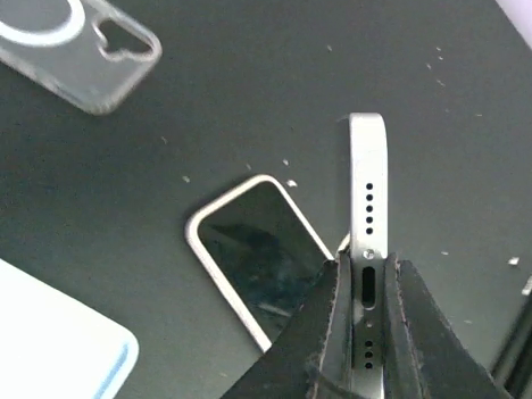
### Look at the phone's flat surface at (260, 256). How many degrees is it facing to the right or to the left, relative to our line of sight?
right by 23°

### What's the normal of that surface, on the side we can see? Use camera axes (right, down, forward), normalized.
x=0.39, y=-0.30, z=-0.87

